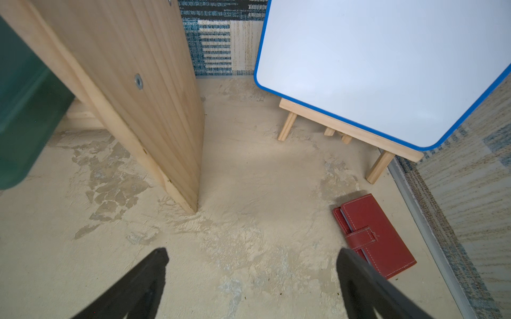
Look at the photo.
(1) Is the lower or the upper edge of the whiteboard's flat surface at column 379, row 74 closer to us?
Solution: upper
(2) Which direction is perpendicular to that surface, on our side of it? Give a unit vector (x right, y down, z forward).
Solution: (-0.38, 0.51, -0.77)
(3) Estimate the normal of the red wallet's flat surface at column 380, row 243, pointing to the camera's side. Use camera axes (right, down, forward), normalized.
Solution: (0.10, -0.52, -0.85)
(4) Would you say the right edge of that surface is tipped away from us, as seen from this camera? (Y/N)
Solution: Y
